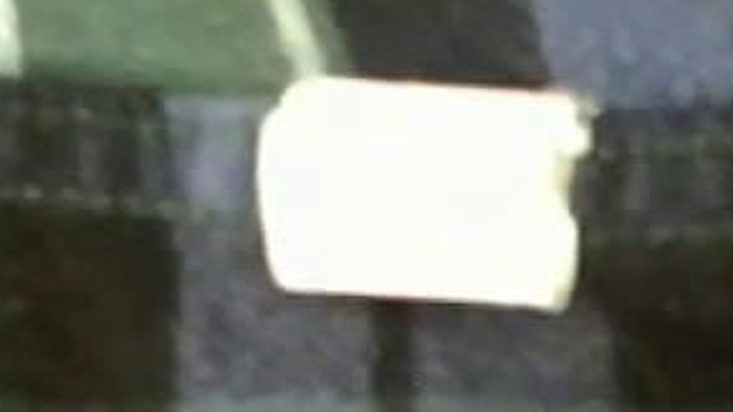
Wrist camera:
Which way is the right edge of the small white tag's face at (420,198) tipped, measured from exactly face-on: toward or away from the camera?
Toward the camera
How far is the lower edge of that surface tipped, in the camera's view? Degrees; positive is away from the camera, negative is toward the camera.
-2
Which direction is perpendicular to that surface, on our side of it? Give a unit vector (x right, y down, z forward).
(-0.24, -0.02, -0.97)
